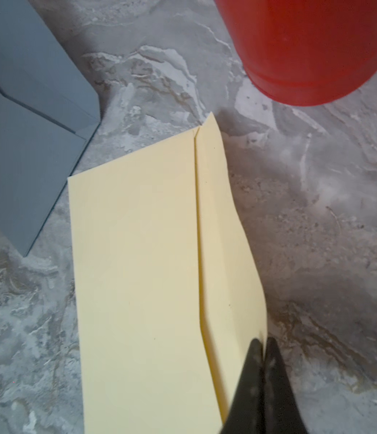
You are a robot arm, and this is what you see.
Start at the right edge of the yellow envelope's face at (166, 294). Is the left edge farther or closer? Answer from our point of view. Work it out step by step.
Normal (right, down, forward): x=-0.56, y=-0.11, z=-0.82
Result: farther
